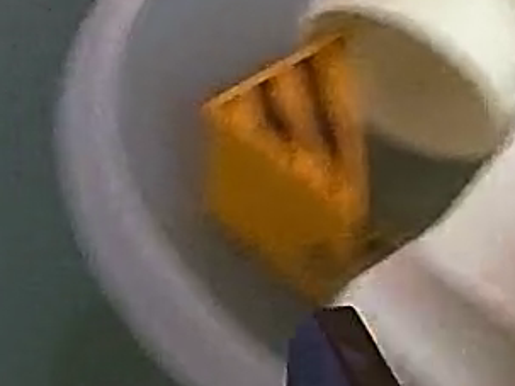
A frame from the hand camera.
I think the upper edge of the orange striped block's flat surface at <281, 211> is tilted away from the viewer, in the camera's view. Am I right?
no
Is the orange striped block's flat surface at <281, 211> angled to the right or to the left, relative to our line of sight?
left
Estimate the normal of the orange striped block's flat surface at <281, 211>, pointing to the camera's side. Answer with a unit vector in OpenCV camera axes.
[-0.70, 0.47, -0.53]
